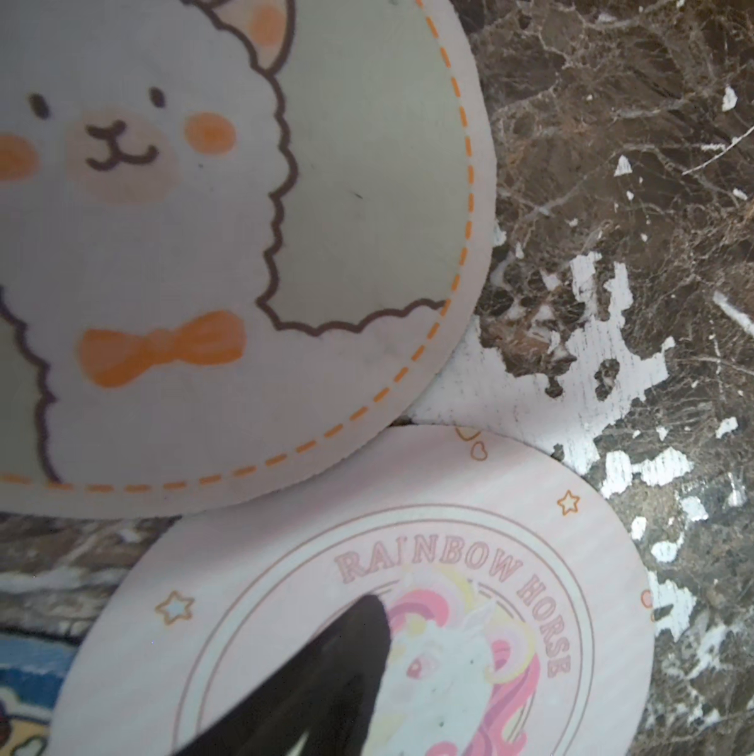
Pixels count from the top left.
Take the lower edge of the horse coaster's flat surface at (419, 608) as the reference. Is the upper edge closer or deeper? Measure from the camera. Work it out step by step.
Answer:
Normal (right, down, forward): (-0.12, 0.11, -0.99)
Result: closer
